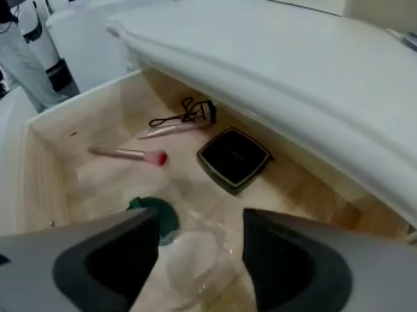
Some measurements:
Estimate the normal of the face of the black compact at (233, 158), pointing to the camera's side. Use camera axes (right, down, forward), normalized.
(0.01, -0.50, -0.87)
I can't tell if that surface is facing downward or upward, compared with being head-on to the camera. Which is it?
upward
